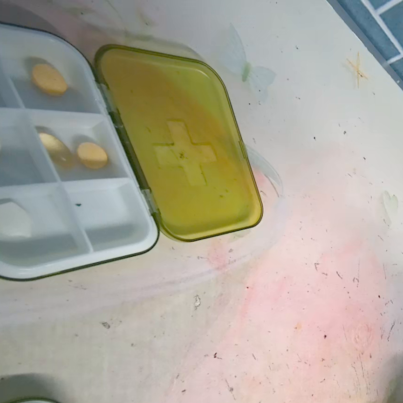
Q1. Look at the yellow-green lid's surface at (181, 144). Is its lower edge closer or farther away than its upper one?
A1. closer

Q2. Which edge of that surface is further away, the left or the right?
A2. the right edge

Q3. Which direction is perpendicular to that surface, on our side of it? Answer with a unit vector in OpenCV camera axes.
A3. [0.39, -0.20, -0.90]

